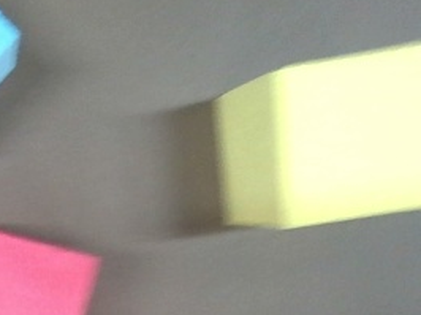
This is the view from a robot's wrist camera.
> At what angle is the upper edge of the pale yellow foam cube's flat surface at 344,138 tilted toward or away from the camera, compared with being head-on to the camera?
away from the camera by 5°
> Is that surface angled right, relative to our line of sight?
yes
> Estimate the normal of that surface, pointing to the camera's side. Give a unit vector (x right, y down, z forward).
x=0.30, y=-0.07, z=-0.95
